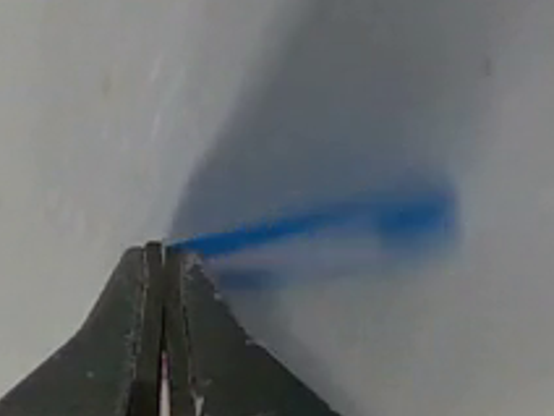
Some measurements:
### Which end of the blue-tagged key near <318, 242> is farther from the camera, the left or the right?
The left end.

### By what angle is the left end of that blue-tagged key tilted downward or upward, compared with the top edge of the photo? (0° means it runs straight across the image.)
Downward by 12 degrees.

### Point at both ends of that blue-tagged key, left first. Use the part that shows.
<181, 270> and <458, 212>

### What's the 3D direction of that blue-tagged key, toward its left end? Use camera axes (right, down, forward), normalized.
[-0.95, 0.21, 0.21]

